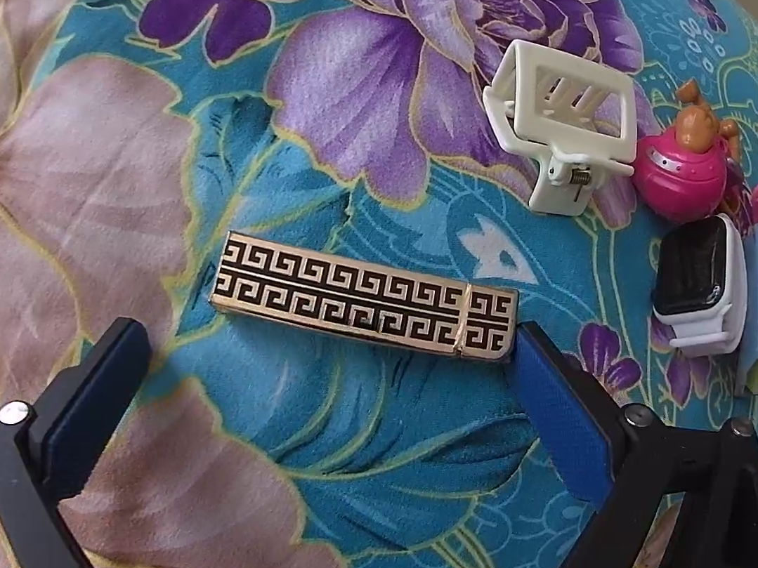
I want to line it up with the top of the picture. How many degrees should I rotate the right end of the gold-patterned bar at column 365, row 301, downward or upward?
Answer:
Turn it 13 degrees upward
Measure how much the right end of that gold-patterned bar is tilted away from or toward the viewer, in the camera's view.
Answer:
6 degrees away from the viewer
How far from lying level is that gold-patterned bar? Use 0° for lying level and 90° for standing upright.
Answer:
2 degrees
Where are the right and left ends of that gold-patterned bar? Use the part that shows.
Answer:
column 514, row 331 and column 218, row 262
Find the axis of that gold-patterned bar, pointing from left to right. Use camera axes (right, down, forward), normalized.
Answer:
(0.97, 0.23, 0.10)
